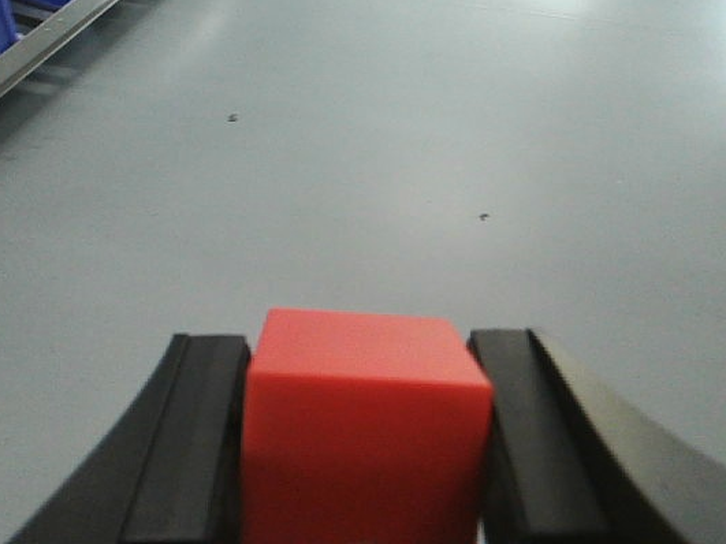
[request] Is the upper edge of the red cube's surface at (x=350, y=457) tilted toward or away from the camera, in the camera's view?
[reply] toward
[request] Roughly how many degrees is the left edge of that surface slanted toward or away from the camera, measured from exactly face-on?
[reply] toward by 2°
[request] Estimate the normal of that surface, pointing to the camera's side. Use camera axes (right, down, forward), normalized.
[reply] [0.04, 0.38, -0.92]
